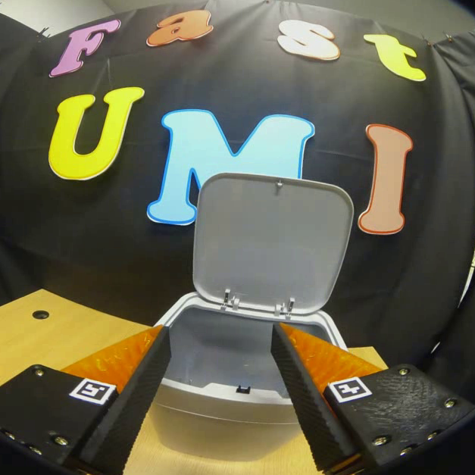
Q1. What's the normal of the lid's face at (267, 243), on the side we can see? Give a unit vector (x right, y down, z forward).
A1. (-0.17, 0.27, -0.95)

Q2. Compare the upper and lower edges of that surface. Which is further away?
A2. lower

